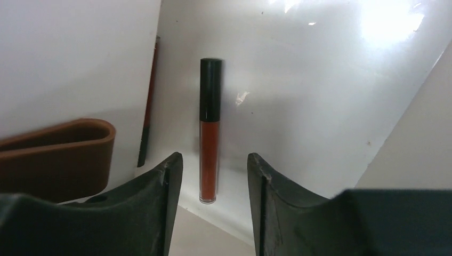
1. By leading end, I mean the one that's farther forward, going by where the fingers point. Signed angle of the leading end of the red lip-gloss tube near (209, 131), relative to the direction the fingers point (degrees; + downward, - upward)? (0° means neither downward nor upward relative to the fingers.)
-63
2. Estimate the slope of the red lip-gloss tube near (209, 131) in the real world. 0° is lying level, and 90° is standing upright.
1°
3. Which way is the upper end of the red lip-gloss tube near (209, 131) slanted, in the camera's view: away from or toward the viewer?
Toward
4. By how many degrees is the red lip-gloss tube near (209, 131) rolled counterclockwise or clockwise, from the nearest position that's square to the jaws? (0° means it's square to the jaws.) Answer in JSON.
{"direction": "CW", "degrees": 2}
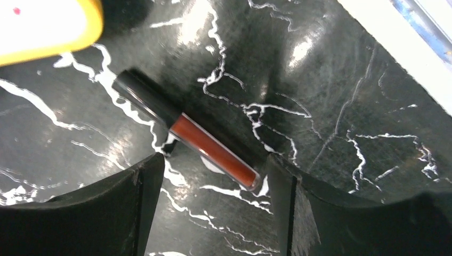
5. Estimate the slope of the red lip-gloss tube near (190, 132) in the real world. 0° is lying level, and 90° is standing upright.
2°
